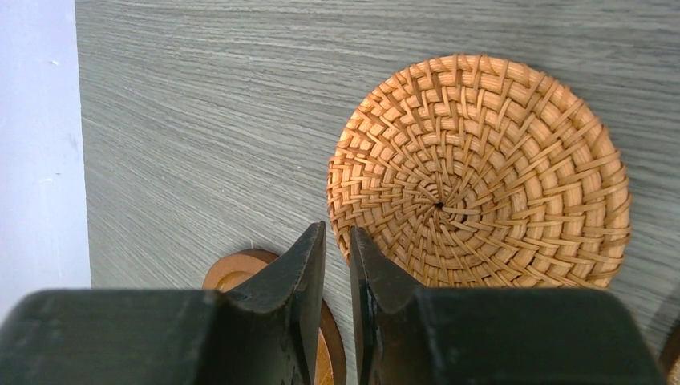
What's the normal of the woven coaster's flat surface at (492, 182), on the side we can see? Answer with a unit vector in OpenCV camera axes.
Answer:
x=-0.57, y=0.14, z=-0.81
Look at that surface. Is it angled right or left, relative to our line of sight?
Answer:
left
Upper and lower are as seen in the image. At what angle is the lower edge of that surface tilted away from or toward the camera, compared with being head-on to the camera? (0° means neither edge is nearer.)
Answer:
7° away
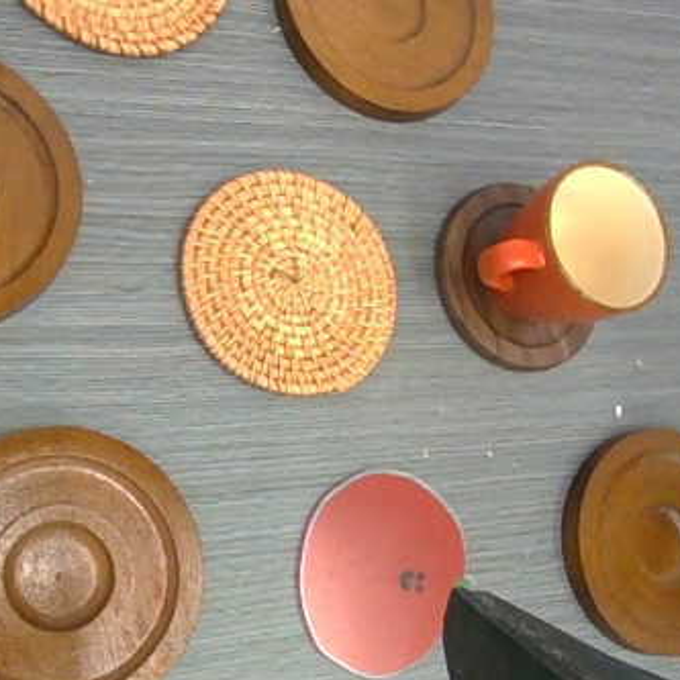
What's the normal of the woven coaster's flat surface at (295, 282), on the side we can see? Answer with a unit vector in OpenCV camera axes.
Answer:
x=0.45, y=-0.25, z=-0.86
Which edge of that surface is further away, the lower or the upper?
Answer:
upper
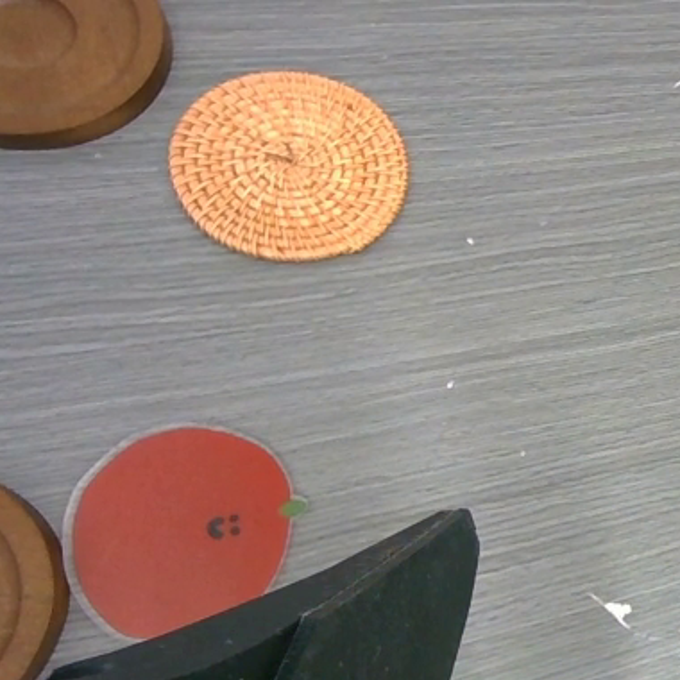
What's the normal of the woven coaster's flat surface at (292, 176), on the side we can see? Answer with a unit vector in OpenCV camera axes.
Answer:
x=-0.16, y=-0.34, z=-0.93
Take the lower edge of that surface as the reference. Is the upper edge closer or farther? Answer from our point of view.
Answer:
farther
